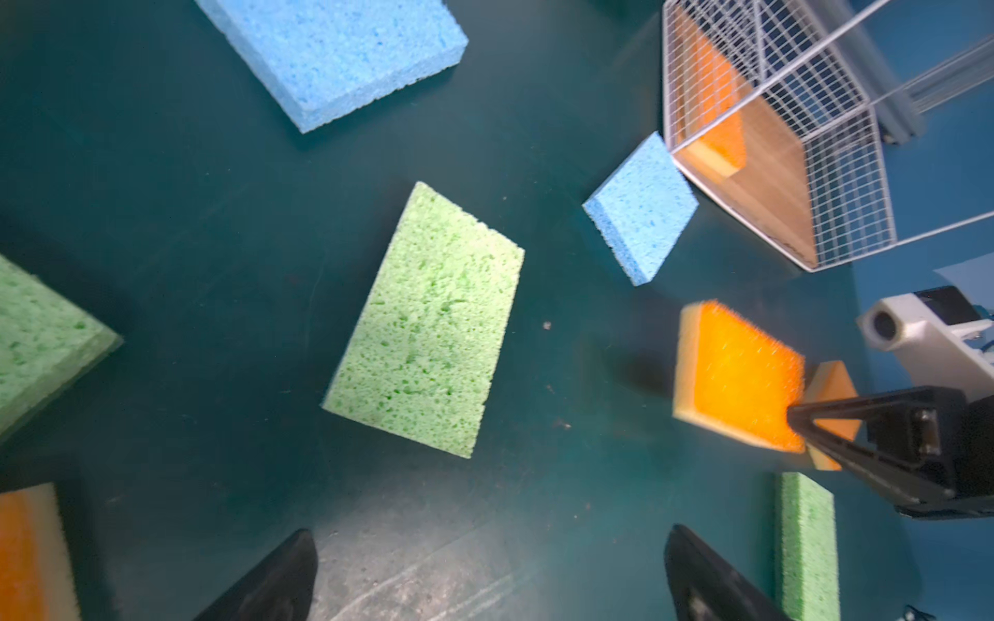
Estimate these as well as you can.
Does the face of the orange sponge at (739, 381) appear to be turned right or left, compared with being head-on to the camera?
right
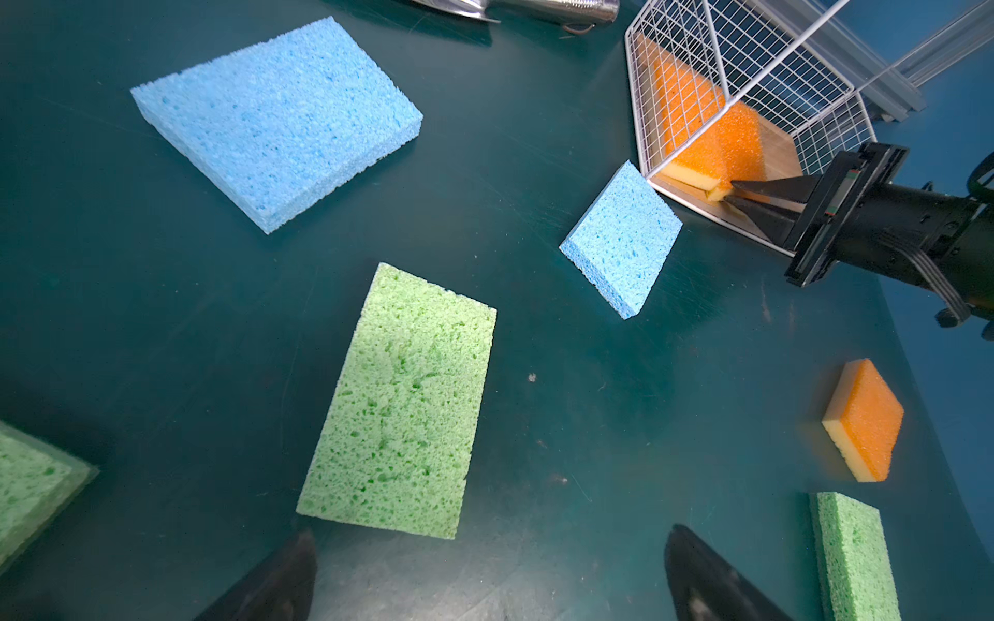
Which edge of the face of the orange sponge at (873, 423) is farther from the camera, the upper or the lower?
upper
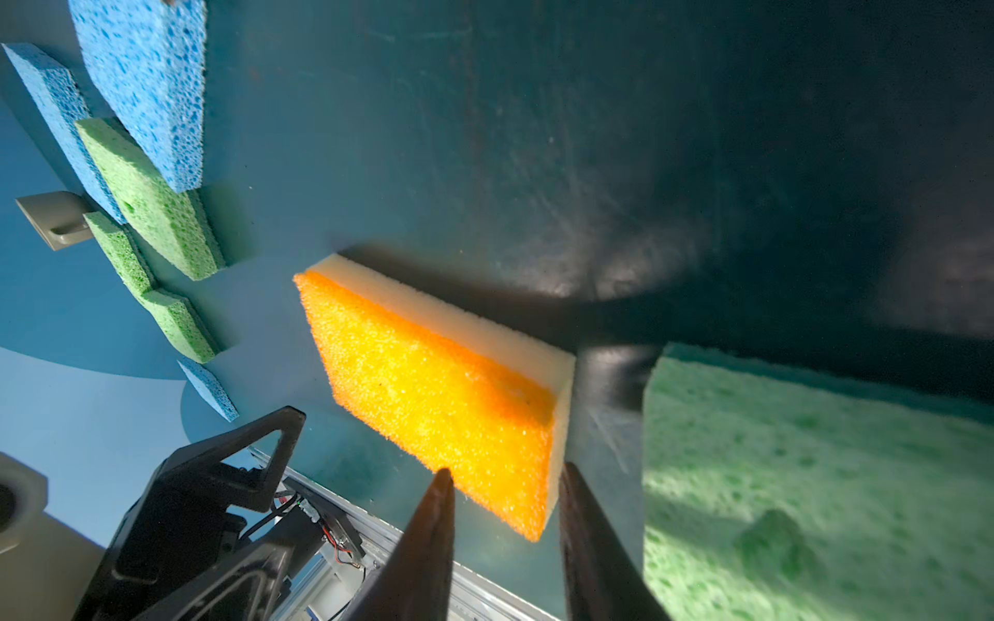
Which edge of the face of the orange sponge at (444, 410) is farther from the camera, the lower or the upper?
lower
